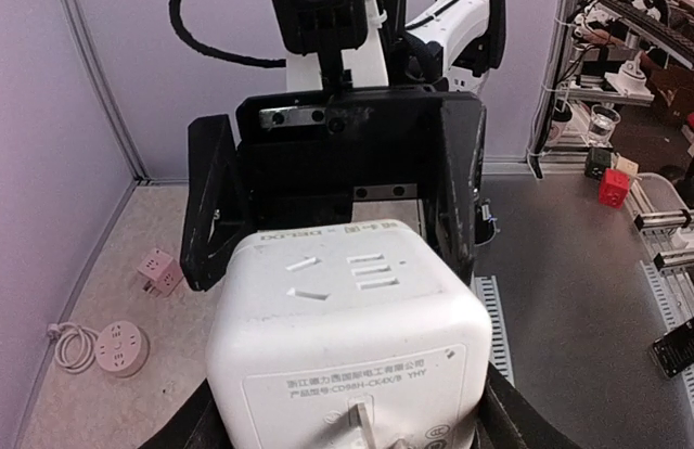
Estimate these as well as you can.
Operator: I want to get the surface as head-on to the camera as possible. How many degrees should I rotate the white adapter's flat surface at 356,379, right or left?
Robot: turn it left by 12°
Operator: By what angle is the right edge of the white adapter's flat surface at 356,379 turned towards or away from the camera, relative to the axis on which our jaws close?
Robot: away from the camera by 8°
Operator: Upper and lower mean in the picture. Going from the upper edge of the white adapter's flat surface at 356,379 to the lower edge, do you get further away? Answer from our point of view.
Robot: yep
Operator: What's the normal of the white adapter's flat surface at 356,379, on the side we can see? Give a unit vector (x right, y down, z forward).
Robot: (0.14, 0.26, -0.96)
